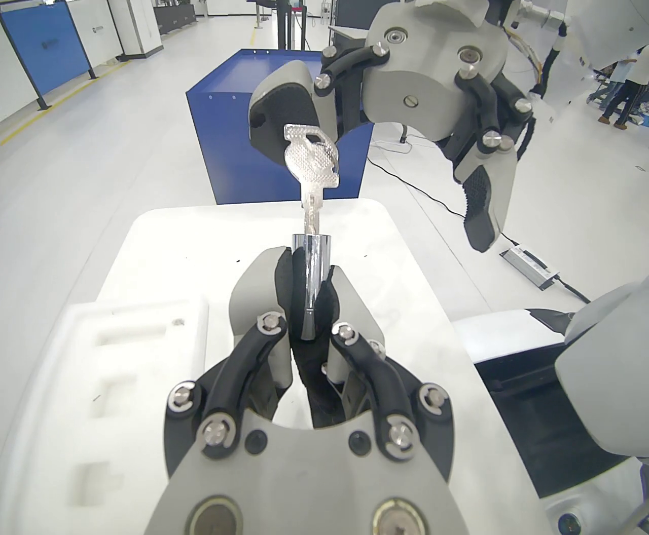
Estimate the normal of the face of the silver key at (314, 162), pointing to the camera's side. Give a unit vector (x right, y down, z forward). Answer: [0.13, 0.13, -0.98]
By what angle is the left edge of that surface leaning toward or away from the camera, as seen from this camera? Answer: 5° toward the camera.
